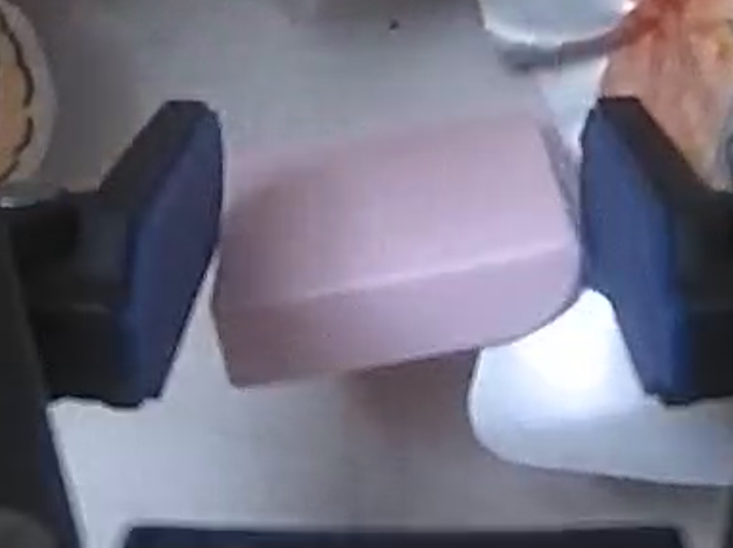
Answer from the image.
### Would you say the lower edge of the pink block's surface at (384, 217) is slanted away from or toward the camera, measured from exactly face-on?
toward

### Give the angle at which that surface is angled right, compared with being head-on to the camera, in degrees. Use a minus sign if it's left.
-7

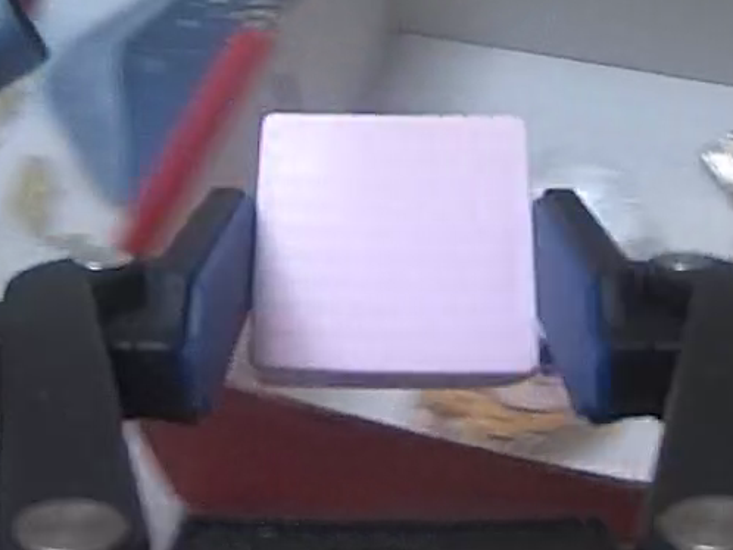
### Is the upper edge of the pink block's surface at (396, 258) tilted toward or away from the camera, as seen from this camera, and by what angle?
away by 18°

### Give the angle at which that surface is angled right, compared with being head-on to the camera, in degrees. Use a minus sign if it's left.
0

